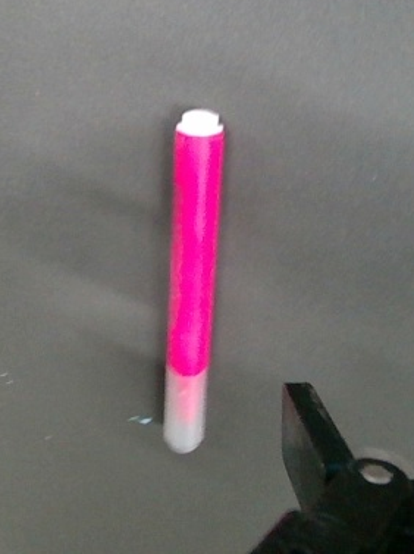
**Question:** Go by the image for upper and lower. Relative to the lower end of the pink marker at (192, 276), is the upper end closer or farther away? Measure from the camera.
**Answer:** Closer.

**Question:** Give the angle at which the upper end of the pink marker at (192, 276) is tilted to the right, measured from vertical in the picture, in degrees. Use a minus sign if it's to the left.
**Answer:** 2

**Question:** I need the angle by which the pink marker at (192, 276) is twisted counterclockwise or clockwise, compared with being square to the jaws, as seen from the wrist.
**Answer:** 2° CW.

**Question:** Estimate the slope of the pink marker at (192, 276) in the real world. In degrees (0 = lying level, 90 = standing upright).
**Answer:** 1°.

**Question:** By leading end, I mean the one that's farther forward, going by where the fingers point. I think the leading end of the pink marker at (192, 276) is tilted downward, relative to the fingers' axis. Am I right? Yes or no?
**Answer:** Yes.

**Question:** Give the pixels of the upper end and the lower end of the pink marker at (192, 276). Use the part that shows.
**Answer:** (198, 110) and (184, 453)

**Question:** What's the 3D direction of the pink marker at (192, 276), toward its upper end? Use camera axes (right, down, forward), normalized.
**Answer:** [0.05, -0.89, -0.46]

